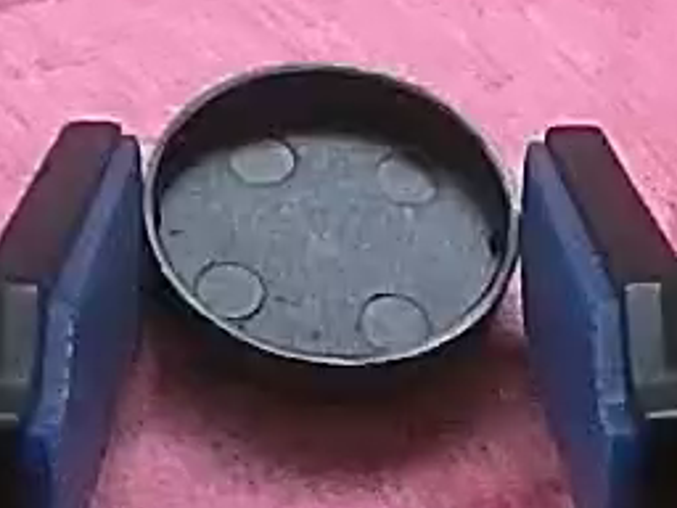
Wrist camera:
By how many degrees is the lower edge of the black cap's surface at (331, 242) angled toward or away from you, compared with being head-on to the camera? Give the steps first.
Normal (right, down, forward): x=0.07, y=-0.34, z=-0.94
Result: 20° toward
